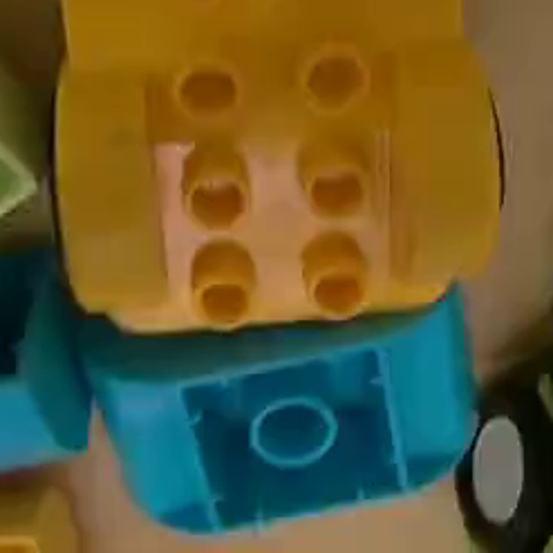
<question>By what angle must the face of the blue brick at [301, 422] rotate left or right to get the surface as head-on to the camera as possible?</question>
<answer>turn it 9 deg left</answer>
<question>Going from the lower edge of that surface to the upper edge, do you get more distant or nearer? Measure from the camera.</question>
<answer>nearer</answer>
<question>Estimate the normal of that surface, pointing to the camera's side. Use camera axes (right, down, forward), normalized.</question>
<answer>x=0.09, y=0.58, z=-0.81</answer>
